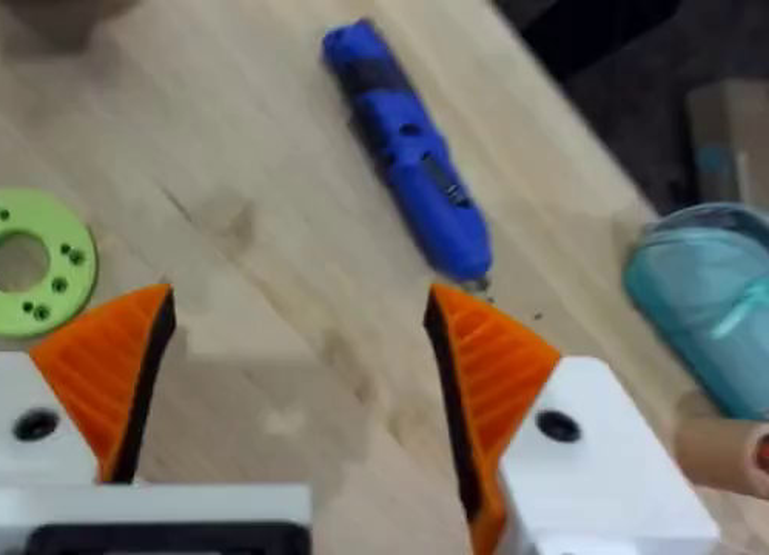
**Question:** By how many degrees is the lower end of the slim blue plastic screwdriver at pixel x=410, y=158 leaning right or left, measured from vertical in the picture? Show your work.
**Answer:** Ends: lower x=476, y=291; upper x=342, y=21
Result: 26 deg right.

